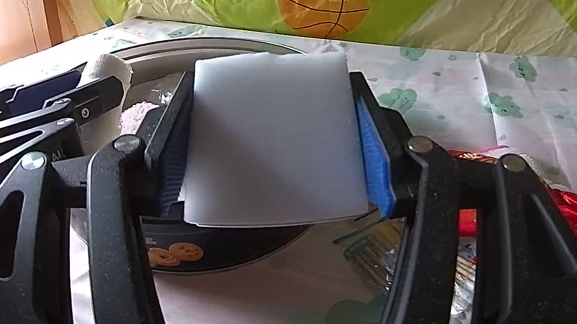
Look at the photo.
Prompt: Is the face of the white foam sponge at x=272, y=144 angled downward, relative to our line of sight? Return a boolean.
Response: False

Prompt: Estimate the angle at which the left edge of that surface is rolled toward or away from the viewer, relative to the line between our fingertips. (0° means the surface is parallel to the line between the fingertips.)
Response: 3° away

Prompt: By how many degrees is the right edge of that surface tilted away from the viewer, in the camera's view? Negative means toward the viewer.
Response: -3

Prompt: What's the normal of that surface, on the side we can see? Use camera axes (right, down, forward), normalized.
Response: x=0.00, y=-0.14, z=-0.99

